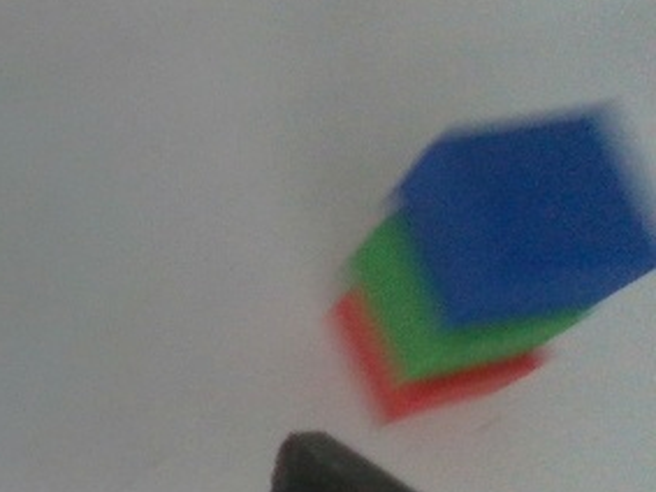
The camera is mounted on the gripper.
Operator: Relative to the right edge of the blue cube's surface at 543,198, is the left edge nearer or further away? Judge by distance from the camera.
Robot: nearer
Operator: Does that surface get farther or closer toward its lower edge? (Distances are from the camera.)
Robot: closer
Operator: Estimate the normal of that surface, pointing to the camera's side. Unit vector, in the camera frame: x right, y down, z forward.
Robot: (0.23, -0.33, -0.92)
